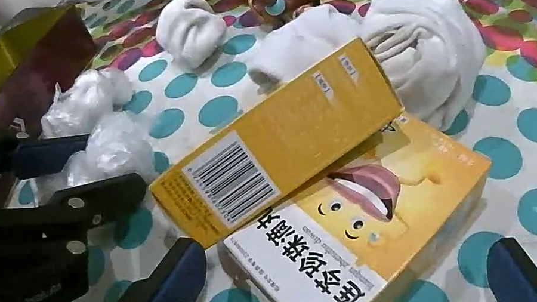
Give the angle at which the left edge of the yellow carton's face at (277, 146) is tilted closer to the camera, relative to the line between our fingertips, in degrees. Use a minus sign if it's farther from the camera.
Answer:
13
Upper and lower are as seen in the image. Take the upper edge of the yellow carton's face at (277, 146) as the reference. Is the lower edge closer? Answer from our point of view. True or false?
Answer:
False.
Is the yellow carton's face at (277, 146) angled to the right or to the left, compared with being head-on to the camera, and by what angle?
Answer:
3 degrees right.
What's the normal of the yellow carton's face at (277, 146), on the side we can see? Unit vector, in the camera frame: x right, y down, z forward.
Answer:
(0.02, 0.22, -0.97)
